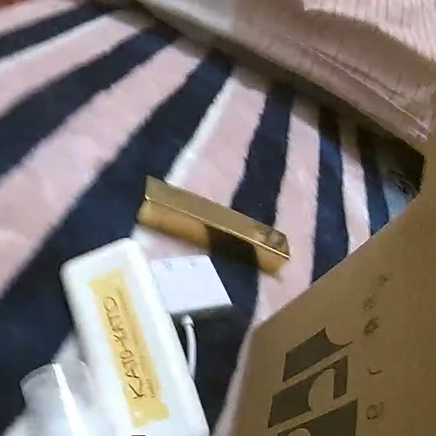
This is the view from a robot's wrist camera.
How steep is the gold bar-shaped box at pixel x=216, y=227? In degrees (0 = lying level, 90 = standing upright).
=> 4 deg.
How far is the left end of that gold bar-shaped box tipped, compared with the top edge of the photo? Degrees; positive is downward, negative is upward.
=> -19
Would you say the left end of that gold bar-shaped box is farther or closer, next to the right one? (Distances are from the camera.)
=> Closer.
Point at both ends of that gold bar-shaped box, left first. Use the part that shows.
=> x=139, y=202 and x=290, y=255
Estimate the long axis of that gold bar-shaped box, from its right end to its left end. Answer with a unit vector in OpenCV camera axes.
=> [-0.88, -0.29, -0.39]
